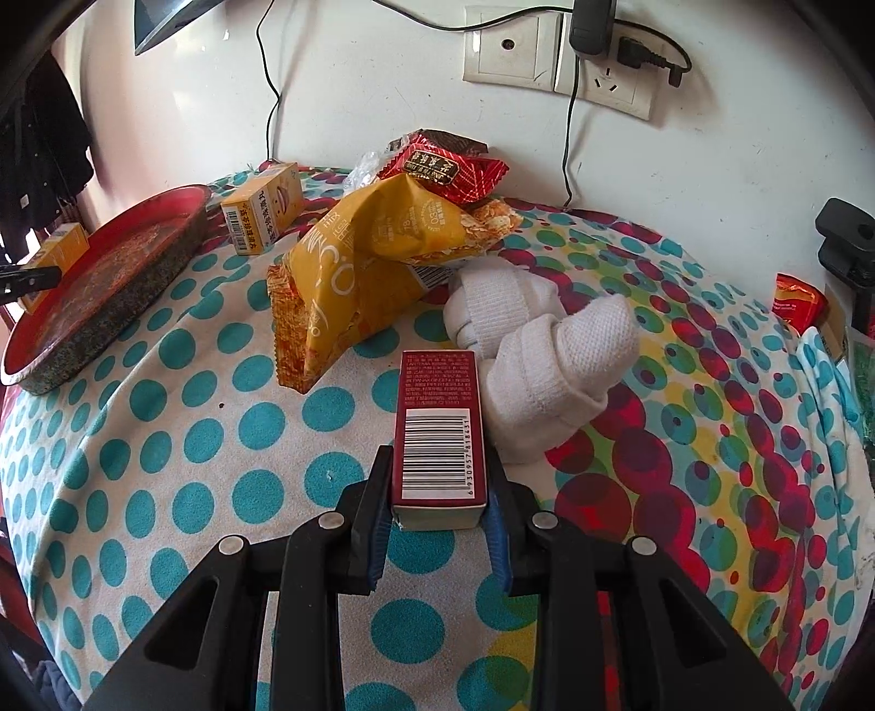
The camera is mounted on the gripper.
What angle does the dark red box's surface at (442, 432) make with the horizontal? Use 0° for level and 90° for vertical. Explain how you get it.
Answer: Normal (right, down, forward): [-0.02, -0.67, -0.74]
Up: [0.02, -0.66, -0.75]
Result: 2°
